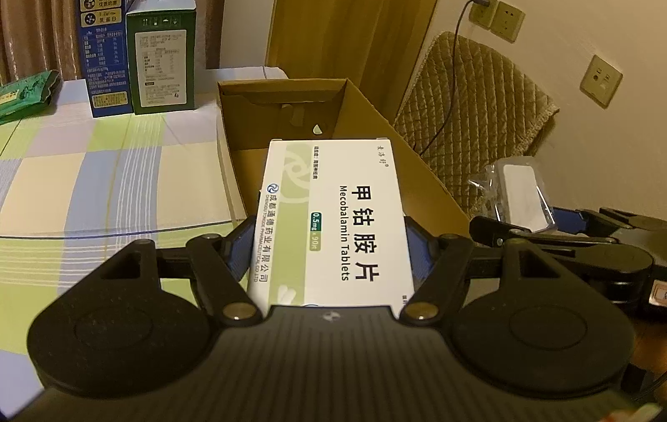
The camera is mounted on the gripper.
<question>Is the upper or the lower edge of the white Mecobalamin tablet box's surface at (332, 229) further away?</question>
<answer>The upper edge</answer>
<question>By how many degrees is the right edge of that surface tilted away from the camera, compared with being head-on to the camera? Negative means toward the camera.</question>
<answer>1</answer>
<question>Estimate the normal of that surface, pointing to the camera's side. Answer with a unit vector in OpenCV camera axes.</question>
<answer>[0.02, -0.56, -0.83]</answer>
